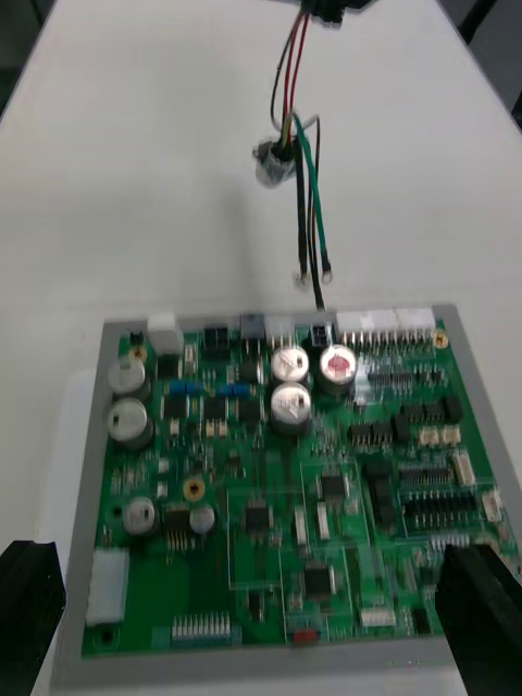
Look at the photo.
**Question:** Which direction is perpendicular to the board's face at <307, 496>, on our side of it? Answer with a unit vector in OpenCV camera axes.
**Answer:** [-0.02, -0.51, -0.86]

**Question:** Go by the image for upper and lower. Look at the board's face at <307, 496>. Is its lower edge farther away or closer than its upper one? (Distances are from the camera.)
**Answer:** closer

